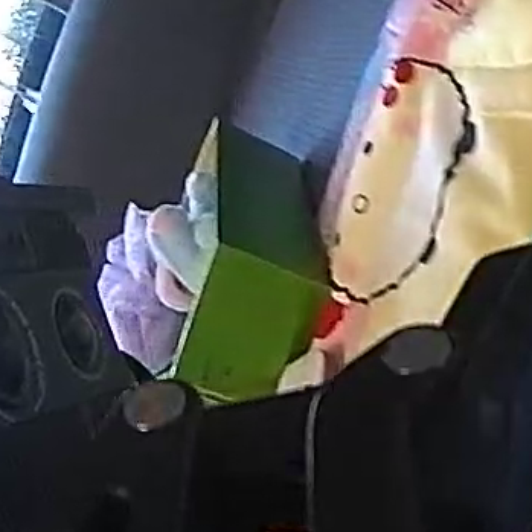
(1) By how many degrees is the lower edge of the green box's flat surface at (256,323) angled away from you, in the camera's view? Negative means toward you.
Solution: 35
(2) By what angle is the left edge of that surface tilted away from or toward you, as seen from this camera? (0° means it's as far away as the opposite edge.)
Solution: 5 degrees toward
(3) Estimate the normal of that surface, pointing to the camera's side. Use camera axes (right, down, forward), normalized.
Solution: x=0.08, y=0.53, z=-0.85
